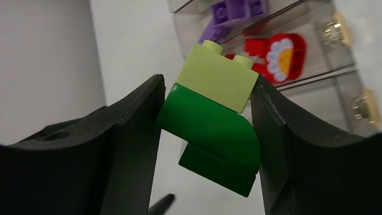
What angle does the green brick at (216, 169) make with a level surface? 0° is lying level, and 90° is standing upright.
30°
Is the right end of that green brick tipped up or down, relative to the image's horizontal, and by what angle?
down by 27°
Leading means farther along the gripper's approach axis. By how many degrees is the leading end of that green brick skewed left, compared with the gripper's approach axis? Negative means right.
66
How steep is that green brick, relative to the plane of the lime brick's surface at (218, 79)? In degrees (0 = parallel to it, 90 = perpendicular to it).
5°
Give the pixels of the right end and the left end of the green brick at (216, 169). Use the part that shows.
(251, 187) and (183, 153)
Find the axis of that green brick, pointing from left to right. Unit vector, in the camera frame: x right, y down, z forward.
[0.89, 0.42, -0.16]
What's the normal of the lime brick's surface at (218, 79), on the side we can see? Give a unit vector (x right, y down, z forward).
[0.02, -0.20, -0.98]
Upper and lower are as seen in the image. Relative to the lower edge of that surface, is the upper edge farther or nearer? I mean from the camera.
farther
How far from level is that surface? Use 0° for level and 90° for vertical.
56°
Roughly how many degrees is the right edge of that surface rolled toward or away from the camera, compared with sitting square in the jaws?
away by 7°
